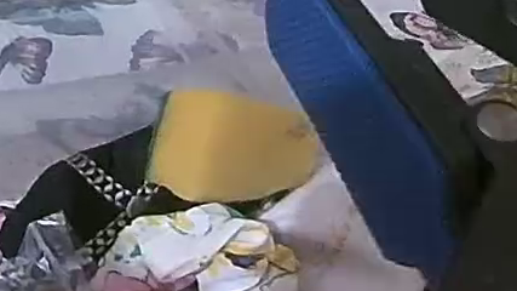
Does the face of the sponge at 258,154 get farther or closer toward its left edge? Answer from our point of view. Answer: Closer
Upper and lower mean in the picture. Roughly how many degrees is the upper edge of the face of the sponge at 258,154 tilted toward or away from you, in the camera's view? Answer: Toward me by 4°
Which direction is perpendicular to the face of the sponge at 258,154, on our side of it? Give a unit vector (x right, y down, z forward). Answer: x=0.74, y=0.04, z=-0.67
